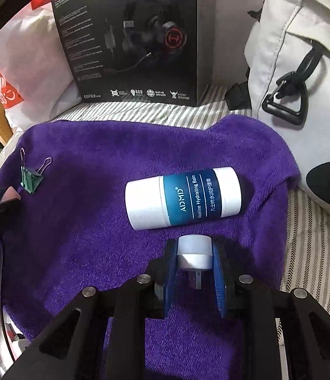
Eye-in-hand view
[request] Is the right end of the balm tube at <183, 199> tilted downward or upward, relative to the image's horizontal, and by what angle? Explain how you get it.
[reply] Ends: right <240, 189>; left <126, 209>
Result: up by 10 deg
